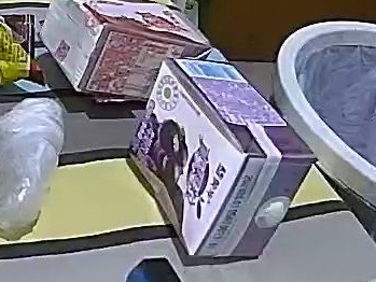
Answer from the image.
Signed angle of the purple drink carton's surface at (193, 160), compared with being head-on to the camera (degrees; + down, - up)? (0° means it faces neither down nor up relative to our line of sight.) -1
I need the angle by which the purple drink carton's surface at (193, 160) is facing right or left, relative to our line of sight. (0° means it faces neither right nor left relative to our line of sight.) Left by 53°.
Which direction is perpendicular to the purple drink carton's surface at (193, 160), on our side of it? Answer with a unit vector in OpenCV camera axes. x=-0.80, y=-0.02, z=-0.60
